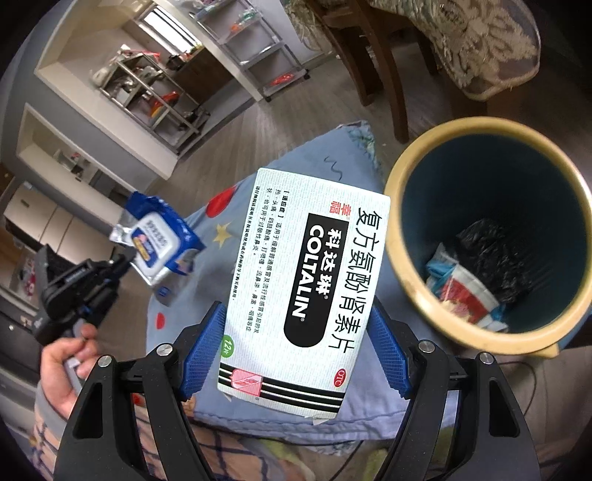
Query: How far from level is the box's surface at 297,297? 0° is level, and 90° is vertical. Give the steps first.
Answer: Normal (right, down, forward): x=-0.09, y=-0.08, z=-0.99
Up: x=-0.53, y=-0.44, z=-0.73
Result: 36°.
